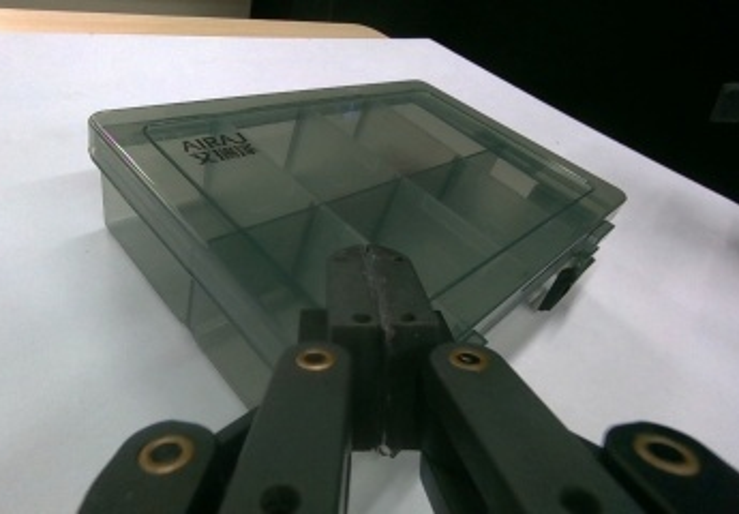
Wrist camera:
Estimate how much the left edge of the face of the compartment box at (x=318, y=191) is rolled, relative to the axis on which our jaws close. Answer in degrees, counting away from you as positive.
-14

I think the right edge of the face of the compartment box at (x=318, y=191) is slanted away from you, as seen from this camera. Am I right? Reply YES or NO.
YES

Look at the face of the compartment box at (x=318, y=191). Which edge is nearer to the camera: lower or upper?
Lower

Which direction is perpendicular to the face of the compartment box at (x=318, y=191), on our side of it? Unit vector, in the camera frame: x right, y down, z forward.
(0.32, -0.74, -0.59)

